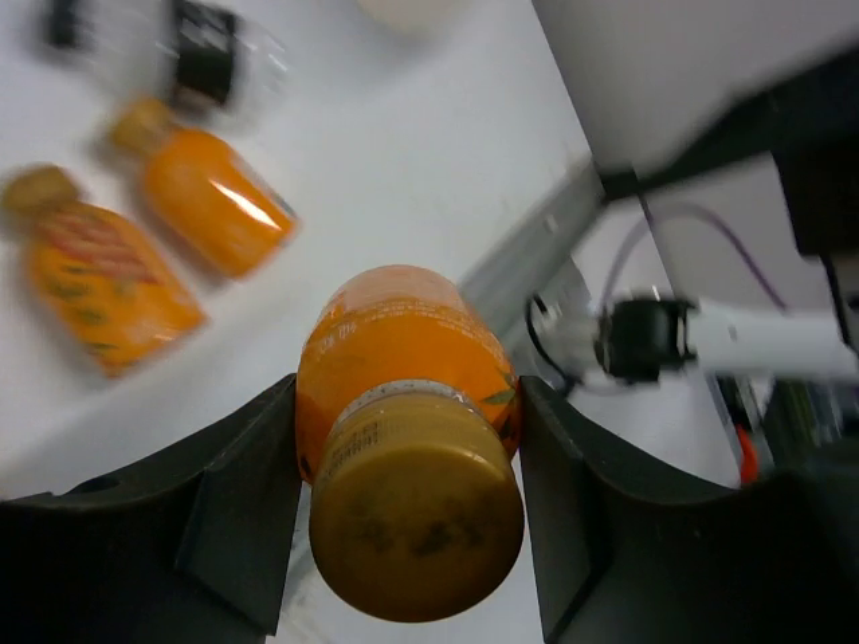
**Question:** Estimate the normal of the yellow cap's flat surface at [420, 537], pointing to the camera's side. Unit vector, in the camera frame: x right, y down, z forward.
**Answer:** x=0.10, y=0.20, z=-0.98

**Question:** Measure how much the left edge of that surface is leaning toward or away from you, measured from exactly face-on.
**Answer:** 6° toward.

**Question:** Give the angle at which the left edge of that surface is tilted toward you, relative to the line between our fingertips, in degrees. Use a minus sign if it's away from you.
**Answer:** 6

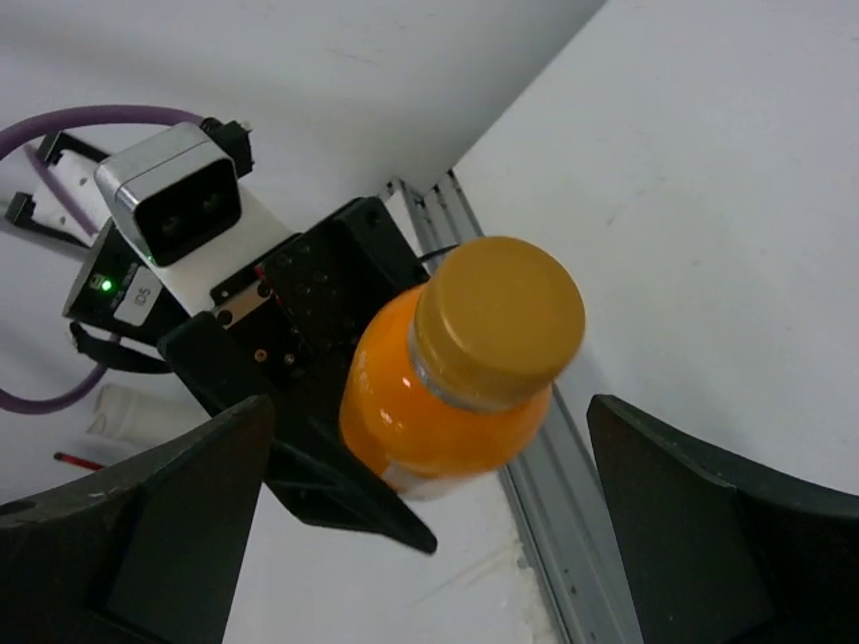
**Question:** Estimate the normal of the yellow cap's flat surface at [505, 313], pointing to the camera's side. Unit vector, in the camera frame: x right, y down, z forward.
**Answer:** x=0.08, y=-0.44, z=-0.89

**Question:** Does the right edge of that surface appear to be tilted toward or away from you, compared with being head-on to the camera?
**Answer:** Away.

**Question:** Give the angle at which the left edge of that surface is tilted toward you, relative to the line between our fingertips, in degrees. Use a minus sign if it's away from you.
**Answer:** 5

